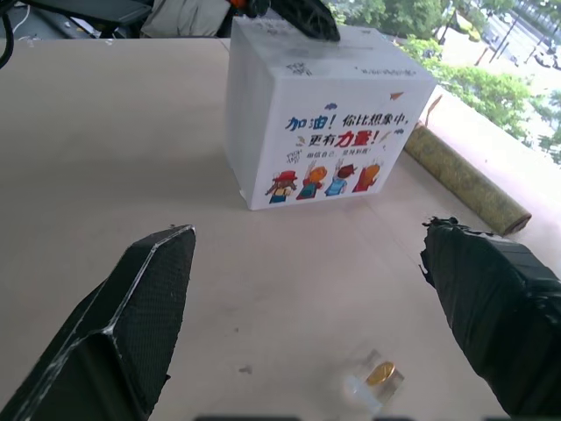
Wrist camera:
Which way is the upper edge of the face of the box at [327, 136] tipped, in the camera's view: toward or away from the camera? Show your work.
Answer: Normal (right, down, forward): (0.34, 0.64, -0.69)
Result: Toward
